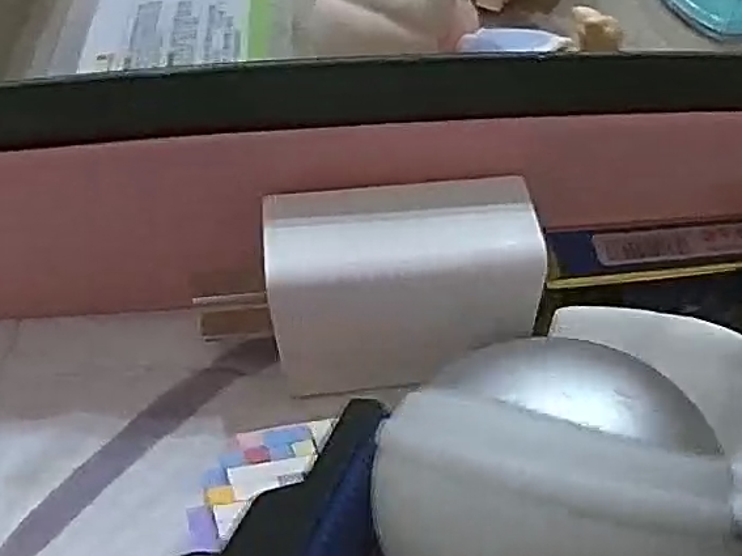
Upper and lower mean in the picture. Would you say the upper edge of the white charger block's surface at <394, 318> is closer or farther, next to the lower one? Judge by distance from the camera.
closer

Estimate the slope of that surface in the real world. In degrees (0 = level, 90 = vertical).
86 deg

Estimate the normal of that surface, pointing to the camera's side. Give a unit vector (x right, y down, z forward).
x=0.09, y=0.73, z=-0.68

